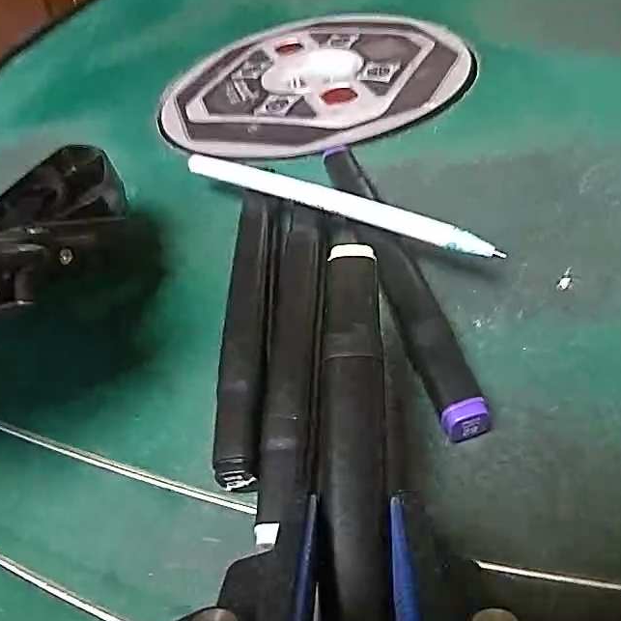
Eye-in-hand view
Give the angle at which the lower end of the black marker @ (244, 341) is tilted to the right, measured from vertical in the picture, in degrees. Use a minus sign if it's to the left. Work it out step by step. Ends: lower (233, 490); upper (259, 193)
Result: -5
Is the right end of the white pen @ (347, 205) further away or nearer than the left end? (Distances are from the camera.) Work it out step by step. Ends: right (505, 256); left (187, 161)
Axis, left to right (right, down, forward): [0.79, 0.33, -0.51]
Result: nearer
